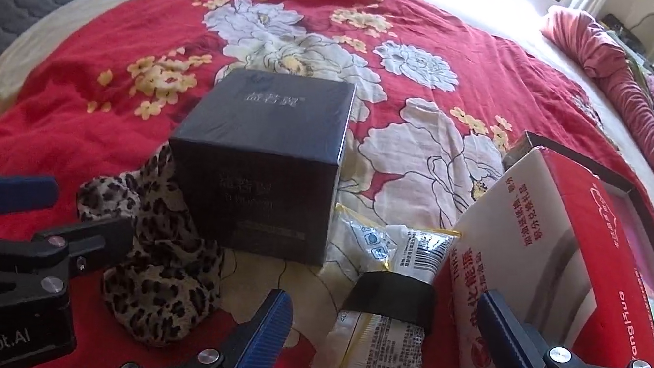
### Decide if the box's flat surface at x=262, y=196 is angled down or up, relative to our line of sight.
down

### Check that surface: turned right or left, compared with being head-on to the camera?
left

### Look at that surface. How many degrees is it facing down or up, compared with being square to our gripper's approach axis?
31° down

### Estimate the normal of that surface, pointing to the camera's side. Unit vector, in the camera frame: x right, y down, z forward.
[-0.14, 0.65, -0.75]

